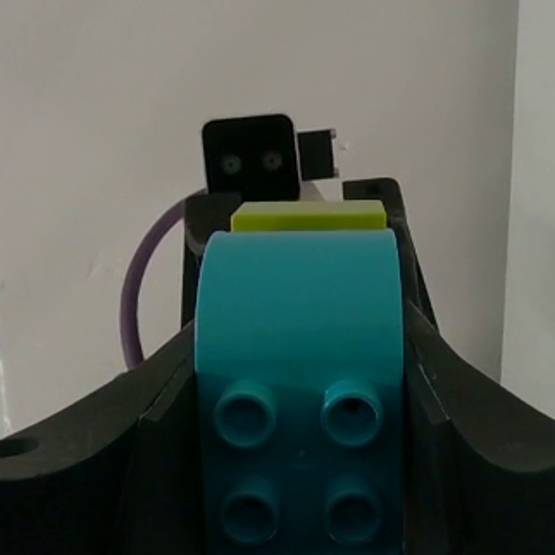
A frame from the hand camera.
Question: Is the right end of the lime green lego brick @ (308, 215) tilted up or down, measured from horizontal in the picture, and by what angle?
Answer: Up by 1 degree.

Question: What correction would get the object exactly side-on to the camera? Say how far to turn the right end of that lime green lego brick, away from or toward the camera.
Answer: Turn it away from the camera by 2 degrees.

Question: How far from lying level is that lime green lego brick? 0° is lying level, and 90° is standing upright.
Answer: 88 degrees.

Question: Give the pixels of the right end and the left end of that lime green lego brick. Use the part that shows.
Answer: (385, 213) and (231, 217)

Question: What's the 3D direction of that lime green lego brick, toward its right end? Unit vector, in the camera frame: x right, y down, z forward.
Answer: (1.00, -0.02, -0.08)

